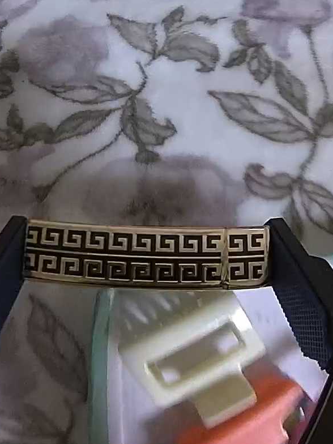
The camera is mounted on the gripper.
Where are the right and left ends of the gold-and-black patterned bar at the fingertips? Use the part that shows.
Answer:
(272,257) and (23,248)
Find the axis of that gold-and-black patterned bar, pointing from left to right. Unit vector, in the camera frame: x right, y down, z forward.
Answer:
[1.00, 0.03, 0.02]
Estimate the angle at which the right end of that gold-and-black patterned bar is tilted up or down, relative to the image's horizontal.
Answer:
2° down.
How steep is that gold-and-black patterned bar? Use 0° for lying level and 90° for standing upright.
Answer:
3°.
